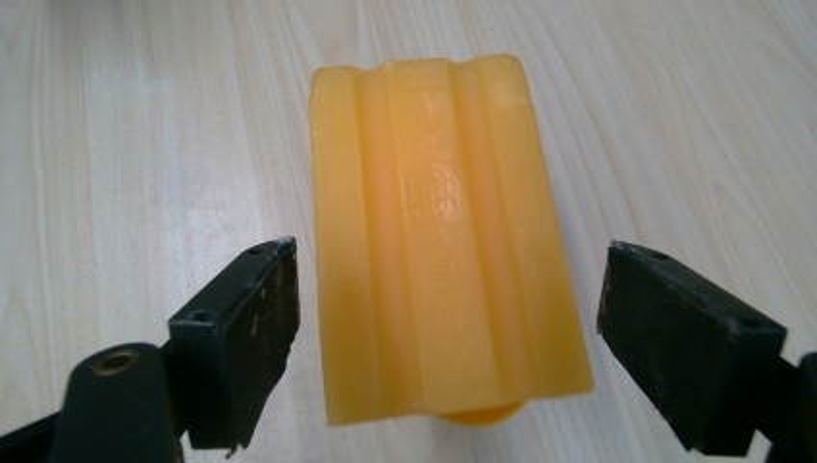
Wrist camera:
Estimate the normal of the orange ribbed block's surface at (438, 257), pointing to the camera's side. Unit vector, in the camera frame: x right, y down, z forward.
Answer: [-0.01, -0.27, -0.96]
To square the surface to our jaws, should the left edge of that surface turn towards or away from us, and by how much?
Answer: Turn it 1 deg towards us
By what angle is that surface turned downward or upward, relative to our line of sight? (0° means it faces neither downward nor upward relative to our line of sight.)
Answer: 12 deg up
